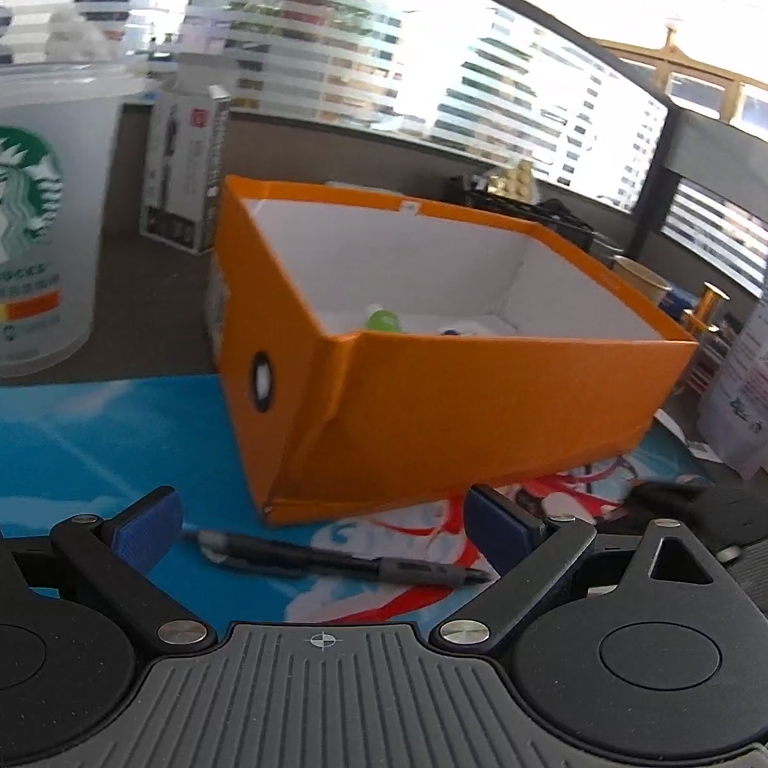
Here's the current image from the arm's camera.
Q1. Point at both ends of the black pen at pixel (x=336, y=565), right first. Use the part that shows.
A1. (x=491, y=576) and (x=182, y=540)

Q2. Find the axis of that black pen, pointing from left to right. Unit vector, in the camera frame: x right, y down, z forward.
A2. [0.95, 0.18, 0.25]

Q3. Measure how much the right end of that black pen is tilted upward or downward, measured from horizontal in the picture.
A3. 7 degrees down.

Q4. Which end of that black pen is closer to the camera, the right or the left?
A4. Left.

